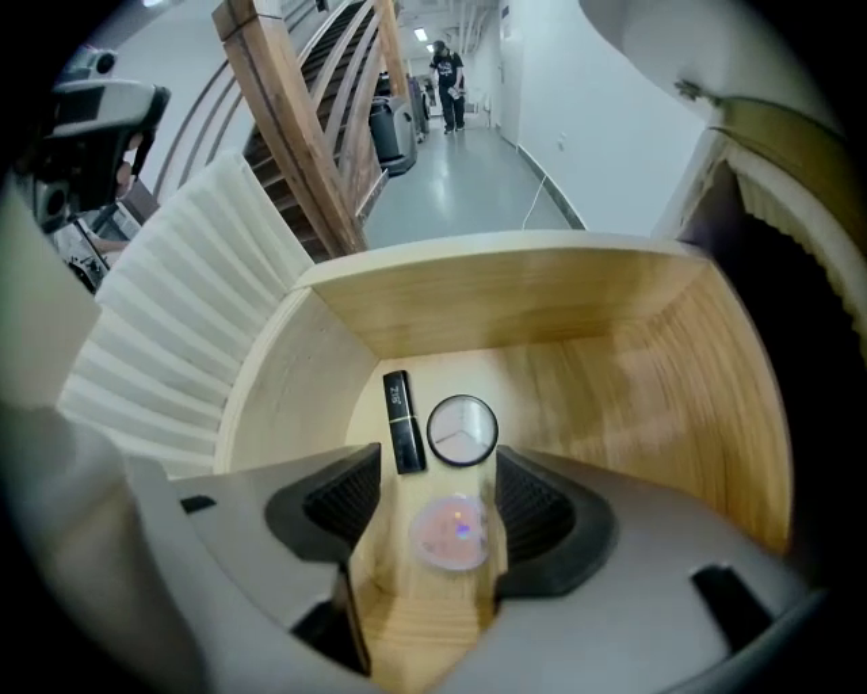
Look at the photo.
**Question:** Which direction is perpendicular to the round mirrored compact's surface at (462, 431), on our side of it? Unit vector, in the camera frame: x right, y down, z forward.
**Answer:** (-0.11, -0.33, -0.94)

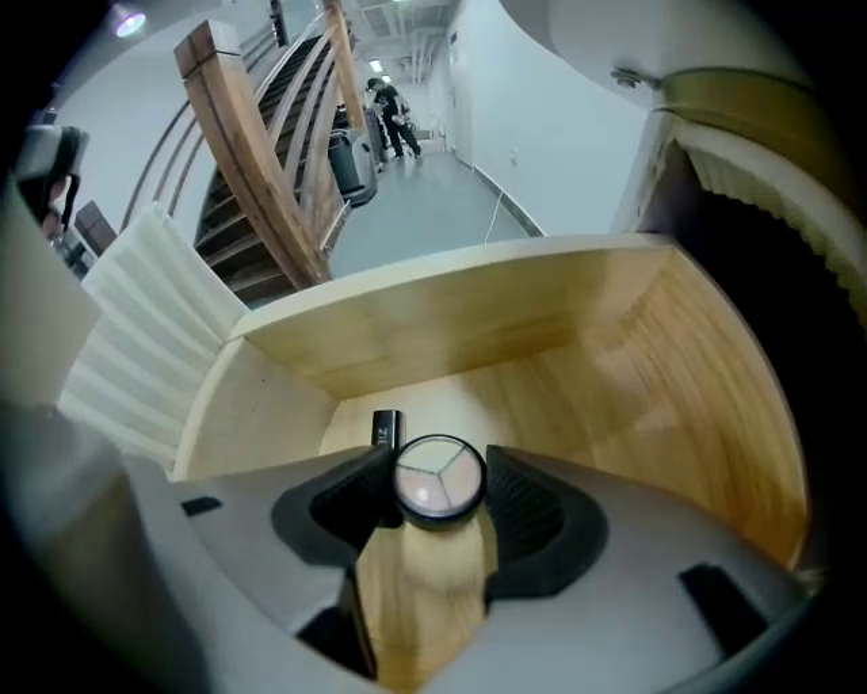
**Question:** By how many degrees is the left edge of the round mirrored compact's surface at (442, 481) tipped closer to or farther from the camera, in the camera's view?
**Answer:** 0°

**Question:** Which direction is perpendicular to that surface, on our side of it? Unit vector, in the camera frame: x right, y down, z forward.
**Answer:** (-0.03, -0.65, -0.76)

